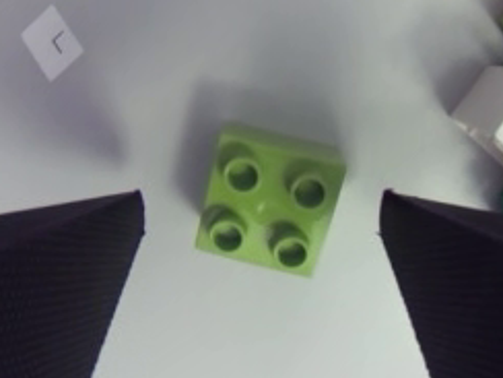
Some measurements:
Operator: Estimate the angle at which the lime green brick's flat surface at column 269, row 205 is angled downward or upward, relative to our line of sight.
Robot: down by 17°
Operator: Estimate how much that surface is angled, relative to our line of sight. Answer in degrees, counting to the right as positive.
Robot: -5
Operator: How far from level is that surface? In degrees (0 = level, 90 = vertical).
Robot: 2°
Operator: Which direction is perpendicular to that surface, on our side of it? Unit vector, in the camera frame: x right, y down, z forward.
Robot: (-0.11, 0.26, -0.96)
